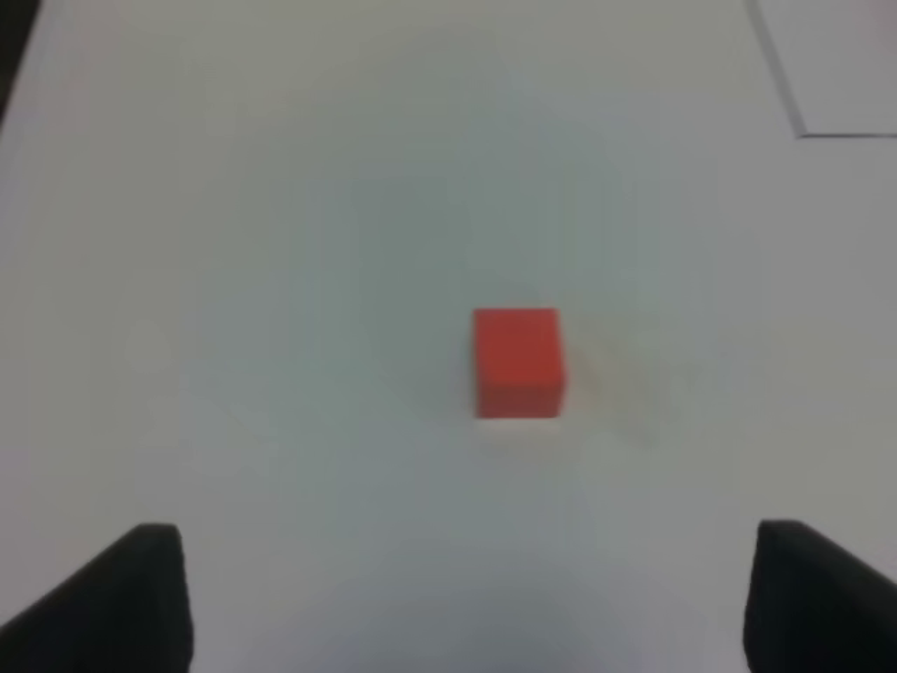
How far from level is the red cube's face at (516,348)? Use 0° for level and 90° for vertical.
2°
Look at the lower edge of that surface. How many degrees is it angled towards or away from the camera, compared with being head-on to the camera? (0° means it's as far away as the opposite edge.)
towards by 27°
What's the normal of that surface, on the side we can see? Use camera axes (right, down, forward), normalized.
(0.05, -0.47, -0.88)
